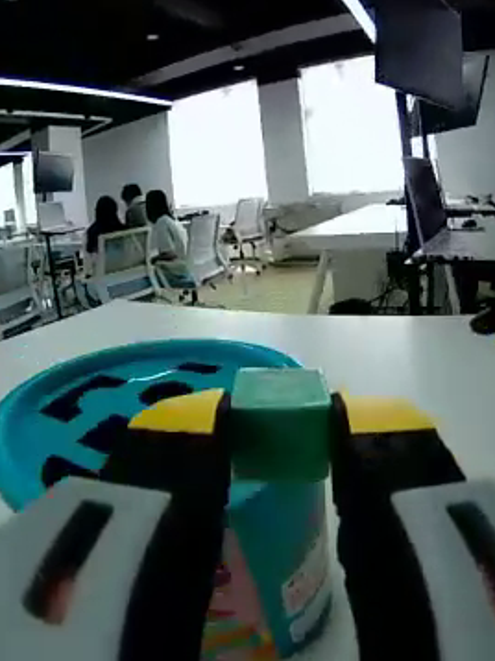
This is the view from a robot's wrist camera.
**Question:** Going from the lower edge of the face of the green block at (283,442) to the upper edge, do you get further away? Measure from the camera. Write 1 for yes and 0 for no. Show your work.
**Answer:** Normal (right, down, forward): [-0.19, 0.21, -0.96]
Result: 0

